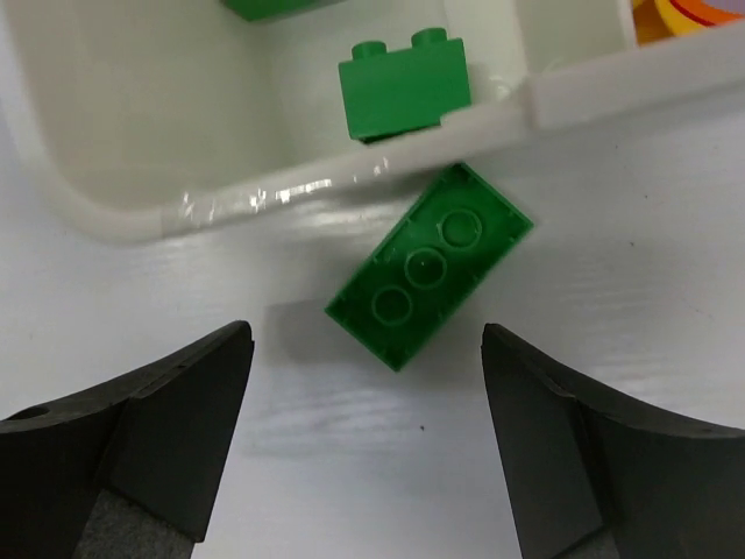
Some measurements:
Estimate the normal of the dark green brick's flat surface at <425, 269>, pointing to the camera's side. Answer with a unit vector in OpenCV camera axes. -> x=-0.11, y=0.14, z=-0.98
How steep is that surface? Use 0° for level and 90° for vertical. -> 2 deg.
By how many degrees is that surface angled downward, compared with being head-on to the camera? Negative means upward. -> 7
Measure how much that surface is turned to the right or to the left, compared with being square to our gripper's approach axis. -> 6 deg left.
